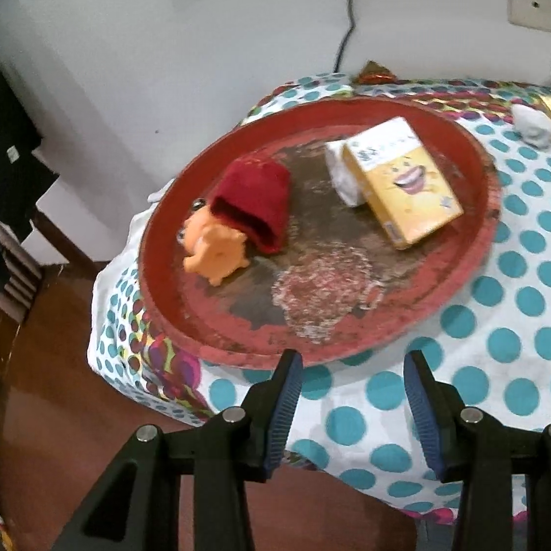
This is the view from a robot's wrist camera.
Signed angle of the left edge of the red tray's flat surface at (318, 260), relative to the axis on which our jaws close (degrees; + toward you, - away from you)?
-10
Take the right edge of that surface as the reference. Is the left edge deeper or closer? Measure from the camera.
Deeper.
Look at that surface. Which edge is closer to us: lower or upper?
Lower.
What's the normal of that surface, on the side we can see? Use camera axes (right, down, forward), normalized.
x=-0.36, y=-0.55, z=-0.76
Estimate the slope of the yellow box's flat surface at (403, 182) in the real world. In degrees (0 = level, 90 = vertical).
37°.
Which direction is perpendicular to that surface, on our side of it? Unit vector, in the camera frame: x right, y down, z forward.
x=-0.09, y=-0.02, z=-1.00
